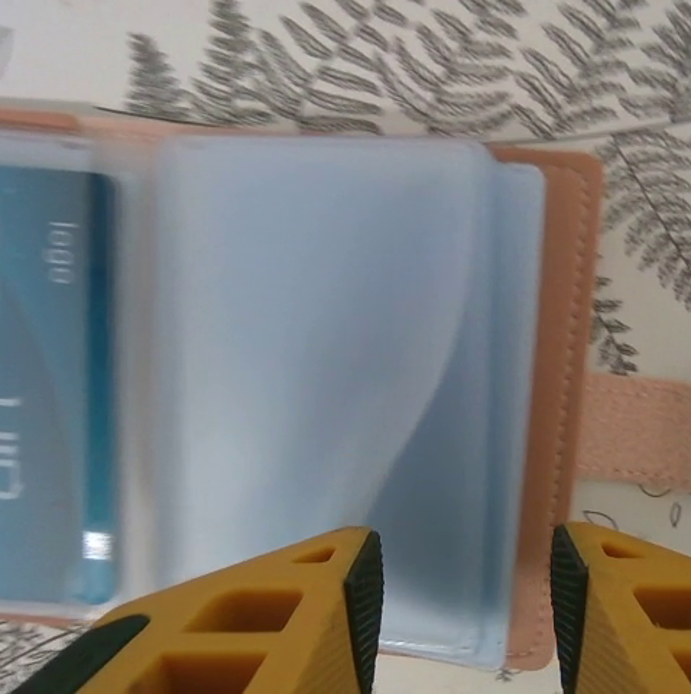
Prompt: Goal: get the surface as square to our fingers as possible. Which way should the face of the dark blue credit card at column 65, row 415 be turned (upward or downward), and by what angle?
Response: turn it down by 20 degrees

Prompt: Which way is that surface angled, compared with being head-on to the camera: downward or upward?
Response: down

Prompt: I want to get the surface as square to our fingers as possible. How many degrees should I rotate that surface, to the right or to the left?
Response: turn it right by 1 degree

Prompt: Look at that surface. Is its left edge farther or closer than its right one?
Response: farther

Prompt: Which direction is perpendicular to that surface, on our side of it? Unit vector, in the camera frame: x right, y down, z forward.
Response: x=-0.22, y=0.11, z=-0.97

